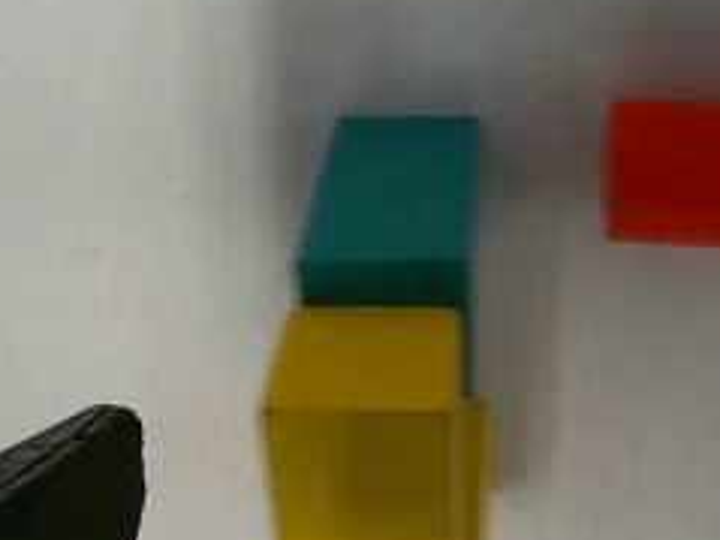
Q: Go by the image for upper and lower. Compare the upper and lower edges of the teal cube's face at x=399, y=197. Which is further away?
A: the upper edge
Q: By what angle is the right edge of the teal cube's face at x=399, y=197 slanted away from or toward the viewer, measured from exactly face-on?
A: 3 degrees toward the viewer
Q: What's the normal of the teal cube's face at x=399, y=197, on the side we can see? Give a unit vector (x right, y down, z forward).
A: x=-0.04, y=-0.86, z=-0.51
